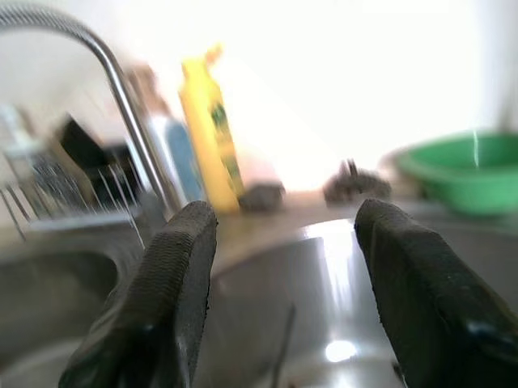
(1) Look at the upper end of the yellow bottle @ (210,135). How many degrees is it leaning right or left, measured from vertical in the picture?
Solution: left by 15°
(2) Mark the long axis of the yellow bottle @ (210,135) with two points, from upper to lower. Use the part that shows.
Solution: (188,52) and (231,211)
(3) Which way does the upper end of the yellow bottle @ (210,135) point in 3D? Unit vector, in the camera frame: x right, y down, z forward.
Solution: x=-0.22, y=-0.93, z=-0.30
